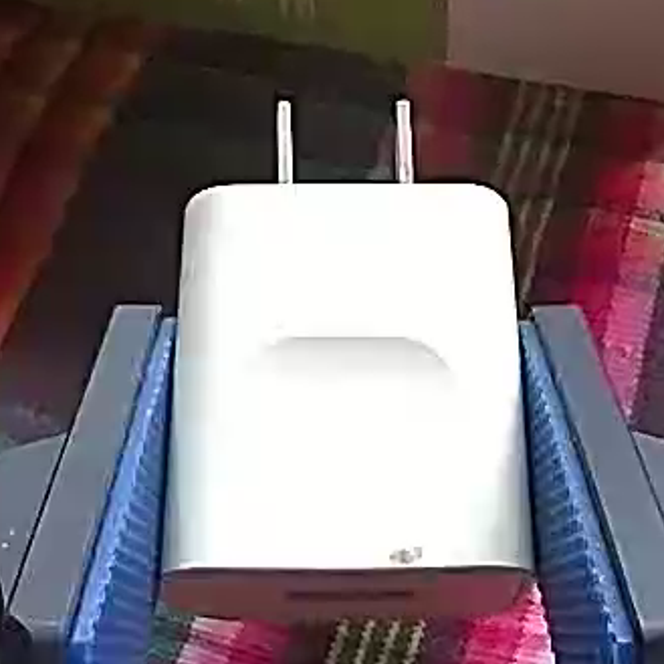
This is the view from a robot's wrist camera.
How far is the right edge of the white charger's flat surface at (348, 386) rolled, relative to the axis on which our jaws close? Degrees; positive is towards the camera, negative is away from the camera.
2
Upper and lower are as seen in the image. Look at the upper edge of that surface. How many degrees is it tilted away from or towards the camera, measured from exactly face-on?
away by 23 deg
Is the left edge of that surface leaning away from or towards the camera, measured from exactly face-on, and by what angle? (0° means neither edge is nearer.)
away by 1 deg
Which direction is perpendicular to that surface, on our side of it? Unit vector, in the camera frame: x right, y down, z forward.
x=-0.02, y=-0.44, z=-0.90
